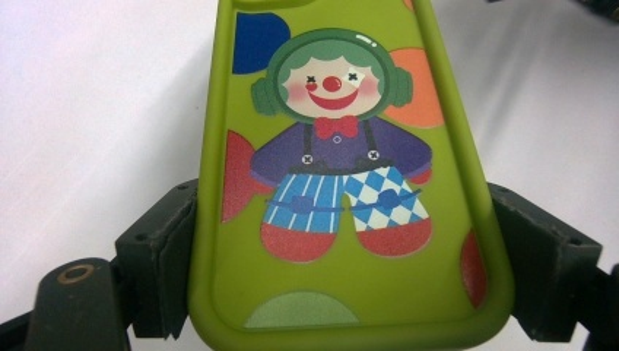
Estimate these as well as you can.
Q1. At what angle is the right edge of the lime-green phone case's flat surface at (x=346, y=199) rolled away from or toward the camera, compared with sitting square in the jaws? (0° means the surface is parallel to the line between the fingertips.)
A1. toward the camera by 1 degree

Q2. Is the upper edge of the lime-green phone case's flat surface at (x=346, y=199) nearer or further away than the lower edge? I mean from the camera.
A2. further away

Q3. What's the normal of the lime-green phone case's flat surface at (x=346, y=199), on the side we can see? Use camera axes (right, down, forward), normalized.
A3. x=-0.02, y=-0.41, z=-0.91

